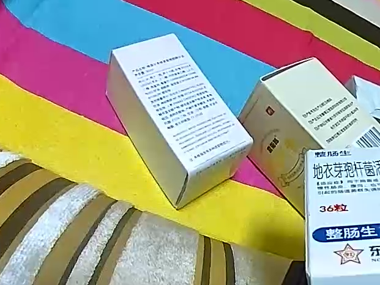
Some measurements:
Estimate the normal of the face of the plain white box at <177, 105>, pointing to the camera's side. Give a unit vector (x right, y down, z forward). x=0.22, y=-0.56, z=-0.80
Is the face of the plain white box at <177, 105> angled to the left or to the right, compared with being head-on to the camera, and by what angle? Right by 15°.
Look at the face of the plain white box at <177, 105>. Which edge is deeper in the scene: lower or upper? Upper.
